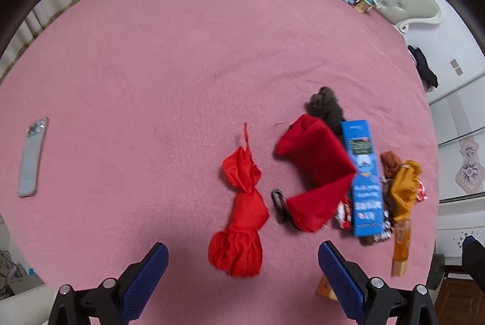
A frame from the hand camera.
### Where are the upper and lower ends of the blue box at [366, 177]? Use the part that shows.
[354, 119] and [369, 236]

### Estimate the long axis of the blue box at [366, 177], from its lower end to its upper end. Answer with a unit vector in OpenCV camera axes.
x=-0.03, y=-0.96, z=0.28

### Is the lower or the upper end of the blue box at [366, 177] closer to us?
the lower end

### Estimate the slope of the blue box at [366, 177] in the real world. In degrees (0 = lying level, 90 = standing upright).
1°

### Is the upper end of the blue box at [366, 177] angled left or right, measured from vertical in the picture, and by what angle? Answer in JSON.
{"direction": "left", "degrees": 7}

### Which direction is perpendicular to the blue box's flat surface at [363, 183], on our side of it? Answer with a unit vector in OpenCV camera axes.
x=-0.39, y=-0.25, z=-0.89

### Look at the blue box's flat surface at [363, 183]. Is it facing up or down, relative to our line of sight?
up

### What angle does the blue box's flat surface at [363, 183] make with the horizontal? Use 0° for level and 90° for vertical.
34°

